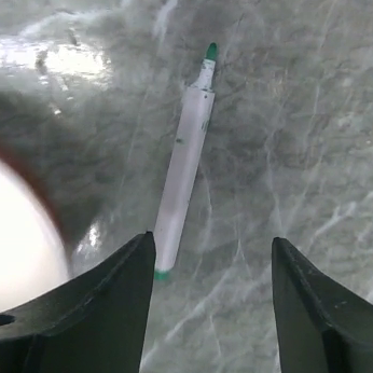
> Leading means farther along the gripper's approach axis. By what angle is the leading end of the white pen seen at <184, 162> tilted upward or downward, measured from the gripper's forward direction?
upward by 54 deg
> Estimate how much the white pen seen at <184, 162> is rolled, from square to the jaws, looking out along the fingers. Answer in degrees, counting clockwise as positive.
16
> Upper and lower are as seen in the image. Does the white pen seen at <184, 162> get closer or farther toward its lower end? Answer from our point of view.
farther
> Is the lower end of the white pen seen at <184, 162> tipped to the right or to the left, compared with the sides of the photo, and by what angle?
to the left by 13 deg
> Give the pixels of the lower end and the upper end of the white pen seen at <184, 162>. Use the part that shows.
<158, 278> and <211, 43>
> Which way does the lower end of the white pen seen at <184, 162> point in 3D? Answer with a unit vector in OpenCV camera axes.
[-0.22, 0.94, 0.25]
